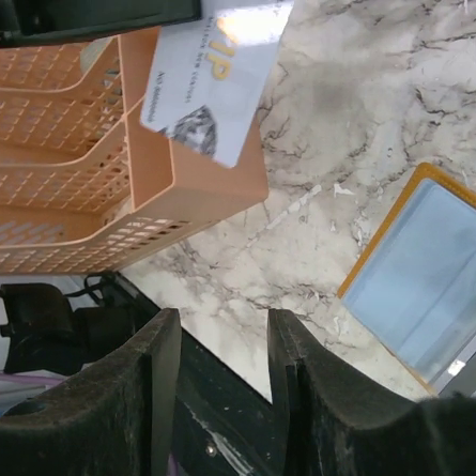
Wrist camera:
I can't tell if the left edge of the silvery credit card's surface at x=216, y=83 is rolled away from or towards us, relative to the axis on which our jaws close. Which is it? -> Away from us
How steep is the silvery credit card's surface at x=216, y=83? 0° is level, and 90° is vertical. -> 37°
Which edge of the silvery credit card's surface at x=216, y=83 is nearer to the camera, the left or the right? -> The right edge
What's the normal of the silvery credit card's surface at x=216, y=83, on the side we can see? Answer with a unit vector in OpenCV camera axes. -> x=-0.38, y=0.39, z=-0.84
